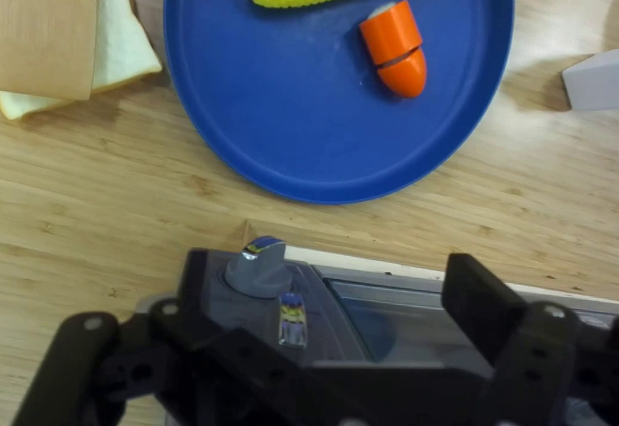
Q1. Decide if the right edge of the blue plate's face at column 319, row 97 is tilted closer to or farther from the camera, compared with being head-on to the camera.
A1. farther from the camera

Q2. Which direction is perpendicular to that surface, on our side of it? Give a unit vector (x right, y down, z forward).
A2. x=0.26, y=0.21, z=-0.94

